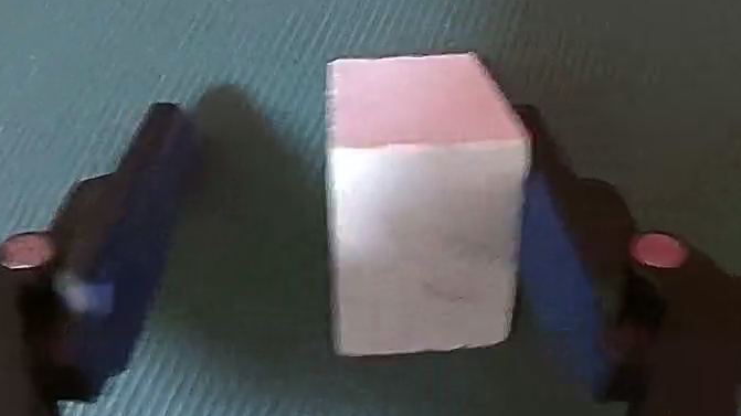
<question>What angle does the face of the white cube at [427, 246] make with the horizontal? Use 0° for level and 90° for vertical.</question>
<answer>46 degrees</answer>
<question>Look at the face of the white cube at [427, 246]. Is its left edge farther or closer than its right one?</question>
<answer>Closer</answer>
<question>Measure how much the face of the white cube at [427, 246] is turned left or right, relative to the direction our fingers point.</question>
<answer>Right by 3 degrees</answer>
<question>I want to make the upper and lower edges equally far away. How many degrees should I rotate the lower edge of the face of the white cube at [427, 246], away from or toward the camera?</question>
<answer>Turn it toward the camera by 36 degrees</answer>
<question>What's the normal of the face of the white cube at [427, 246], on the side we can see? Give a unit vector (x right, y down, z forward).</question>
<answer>(0.09, 0.53, -0.84)</answer>
